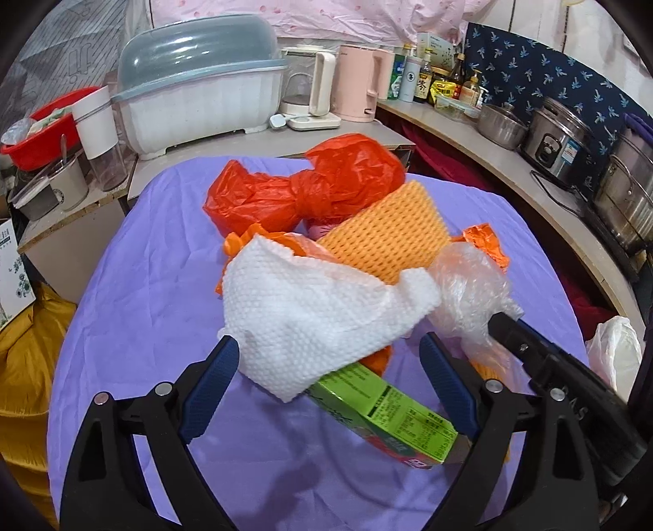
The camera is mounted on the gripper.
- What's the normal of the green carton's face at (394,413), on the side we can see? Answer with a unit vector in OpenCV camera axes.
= (0.10, -0.61, -0.78)
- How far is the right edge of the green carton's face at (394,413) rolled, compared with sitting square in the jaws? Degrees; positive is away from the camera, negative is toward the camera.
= 5
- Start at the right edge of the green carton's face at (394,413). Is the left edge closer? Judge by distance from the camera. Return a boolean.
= true
